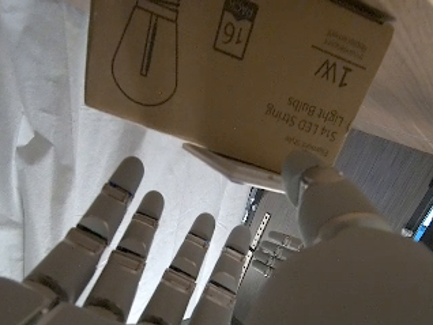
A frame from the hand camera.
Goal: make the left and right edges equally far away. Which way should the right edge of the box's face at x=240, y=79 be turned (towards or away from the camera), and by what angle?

turn it towards the camera by 11 degrees

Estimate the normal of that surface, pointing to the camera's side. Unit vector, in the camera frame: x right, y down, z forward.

[0.13, 0.19, -0.97]

